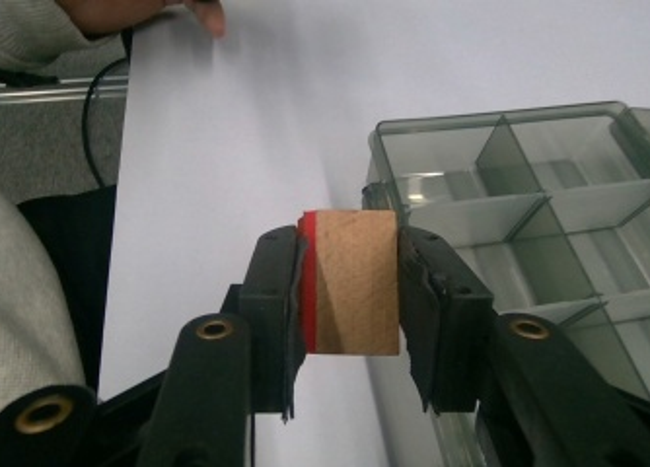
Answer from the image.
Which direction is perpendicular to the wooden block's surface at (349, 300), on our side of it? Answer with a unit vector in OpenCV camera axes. [0.06, 0.00, -1.00]
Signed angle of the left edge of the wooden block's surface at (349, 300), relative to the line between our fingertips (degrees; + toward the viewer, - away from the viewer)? 2
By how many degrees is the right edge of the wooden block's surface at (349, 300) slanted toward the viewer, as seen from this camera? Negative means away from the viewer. -7
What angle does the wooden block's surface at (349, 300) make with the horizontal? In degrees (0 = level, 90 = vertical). 30 degrees.
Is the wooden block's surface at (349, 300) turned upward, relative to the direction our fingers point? Yes.
